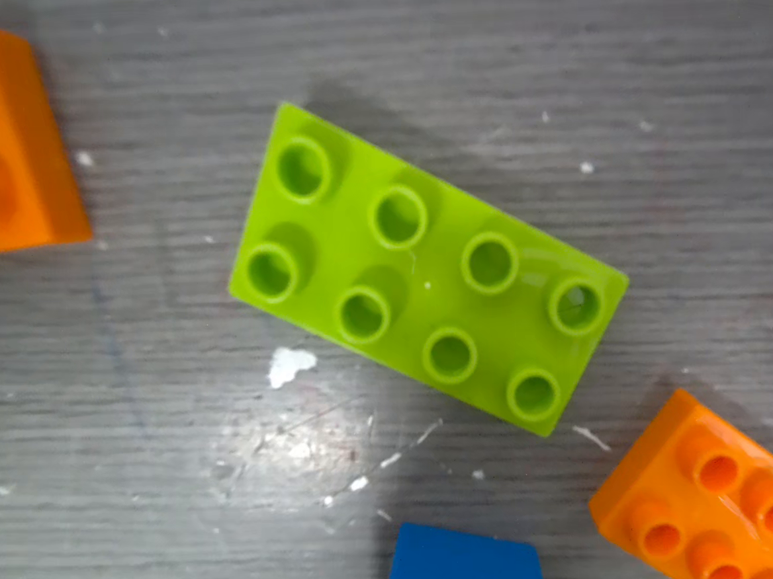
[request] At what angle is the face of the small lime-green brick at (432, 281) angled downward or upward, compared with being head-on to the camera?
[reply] 7 deg downward
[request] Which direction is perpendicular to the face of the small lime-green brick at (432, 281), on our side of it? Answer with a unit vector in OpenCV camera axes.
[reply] (-0.23, 0.14, -0.96)
